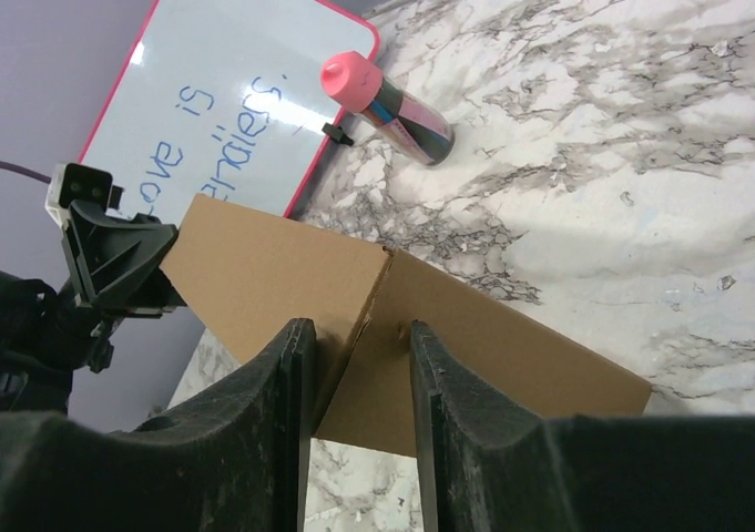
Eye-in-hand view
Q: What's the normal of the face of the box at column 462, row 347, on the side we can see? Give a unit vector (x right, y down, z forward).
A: [0.52, 0.16, -0.84]
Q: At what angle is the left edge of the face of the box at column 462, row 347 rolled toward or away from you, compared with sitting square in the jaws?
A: Toward by 32 deg.
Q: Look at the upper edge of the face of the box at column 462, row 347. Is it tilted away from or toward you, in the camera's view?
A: Toward.
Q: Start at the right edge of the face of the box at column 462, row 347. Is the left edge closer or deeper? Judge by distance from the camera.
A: Closer.
